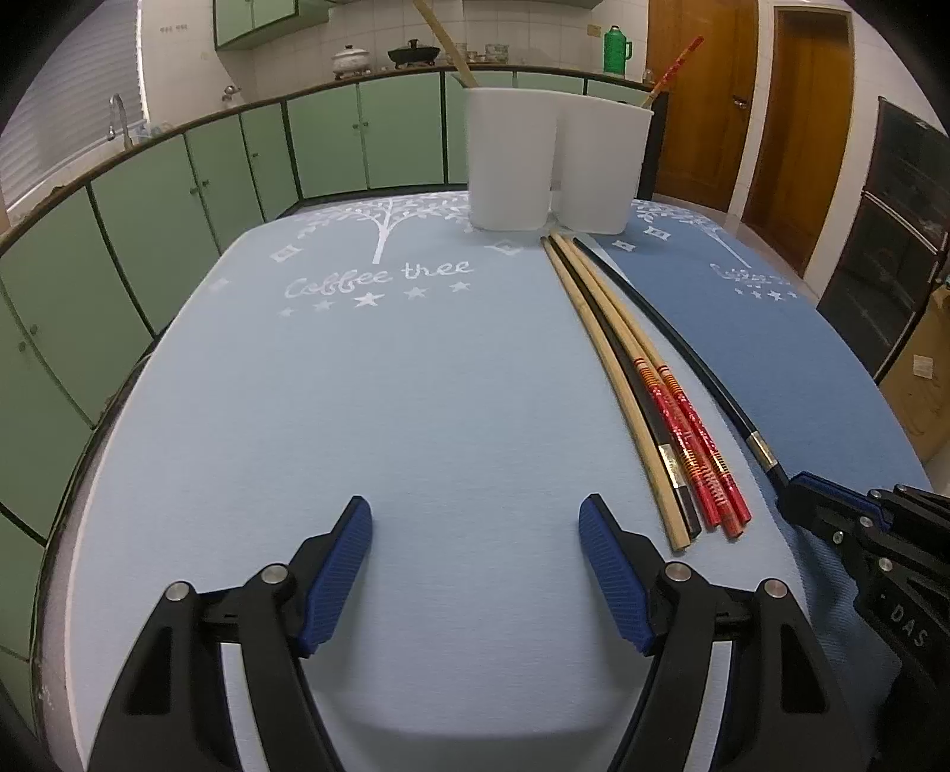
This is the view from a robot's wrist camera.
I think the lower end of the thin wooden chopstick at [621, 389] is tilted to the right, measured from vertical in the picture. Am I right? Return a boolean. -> True
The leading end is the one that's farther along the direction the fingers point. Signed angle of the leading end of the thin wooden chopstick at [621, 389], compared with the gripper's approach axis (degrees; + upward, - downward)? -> 35
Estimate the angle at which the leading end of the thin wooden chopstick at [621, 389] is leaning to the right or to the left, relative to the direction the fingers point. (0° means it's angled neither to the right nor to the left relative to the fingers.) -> 6° left
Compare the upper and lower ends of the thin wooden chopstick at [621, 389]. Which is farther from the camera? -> Upper
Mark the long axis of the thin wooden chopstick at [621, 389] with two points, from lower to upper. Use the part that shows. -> [681, 549] and [542, 238]
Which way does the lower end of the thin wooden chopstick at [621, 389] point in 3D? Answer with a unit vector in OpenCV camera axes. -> (0.10, 0.73, -0.67)
